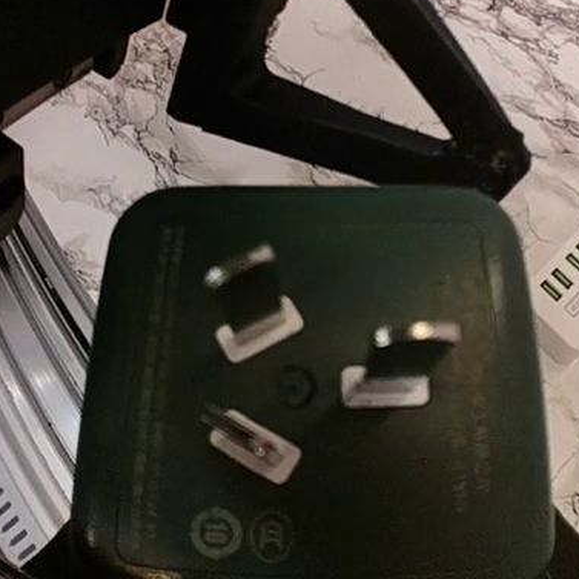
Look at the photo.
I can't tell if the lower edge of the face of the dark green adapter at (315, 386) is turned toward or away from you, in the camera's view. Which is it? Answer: toward
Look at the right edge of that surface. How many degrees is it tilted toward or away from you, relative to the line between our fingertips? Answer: toward by 1 degree
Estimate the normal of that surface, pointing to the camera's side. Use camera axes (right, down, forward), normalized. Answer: (-0.03, -0.38, -0.92)
